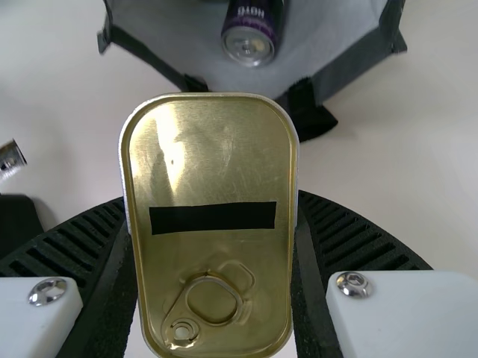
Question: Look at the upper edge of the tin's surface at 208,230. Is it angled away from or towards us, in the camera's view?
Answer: towards

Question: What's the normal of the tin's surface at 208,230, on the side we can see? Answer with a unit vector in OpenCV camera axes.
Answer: (0.05, 0.13, -0.99)

